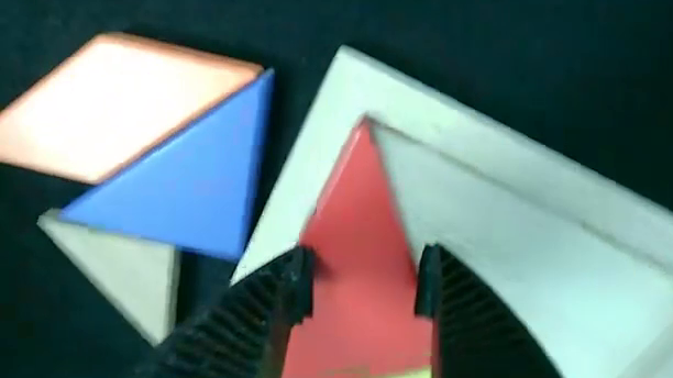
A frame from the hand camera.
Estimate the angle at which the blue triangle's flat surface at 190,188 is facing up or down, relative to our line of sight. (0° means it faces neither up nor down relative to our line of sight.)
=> down by 26 degrees
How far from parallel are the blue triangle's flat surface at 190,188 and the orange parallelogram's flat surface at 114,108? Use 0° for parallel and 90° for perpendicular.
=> 1 degree
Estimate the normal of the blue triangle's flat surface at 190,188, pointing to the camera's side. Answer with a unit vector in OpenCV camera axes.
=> x=-0.07, y=0.41, z=-0.91
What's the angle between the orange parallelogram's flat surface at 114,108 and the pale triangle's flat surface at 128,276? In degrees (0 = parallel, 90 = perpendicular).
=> 3 degrees
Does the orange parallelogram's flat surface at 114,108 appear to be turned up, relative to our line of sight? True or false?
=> false
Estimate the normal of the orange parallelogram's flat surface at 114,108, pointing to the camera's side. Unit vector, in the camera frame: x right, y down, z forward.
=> x=-0.07, y=0.43, z=-0.90
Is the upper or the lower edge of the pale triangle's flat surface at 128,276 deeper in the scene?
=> lower
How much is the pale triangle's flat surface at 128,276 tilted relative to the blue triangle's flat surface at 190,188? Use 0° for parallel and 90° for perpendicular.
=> 2 degrees
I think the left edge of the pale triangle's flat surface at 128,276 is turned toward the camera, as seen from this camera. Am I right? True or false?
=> false
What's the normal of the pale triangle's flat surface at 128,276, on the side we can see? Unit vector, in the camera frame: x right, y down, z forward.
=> x=-0.08, y=0.38, z=-0.92
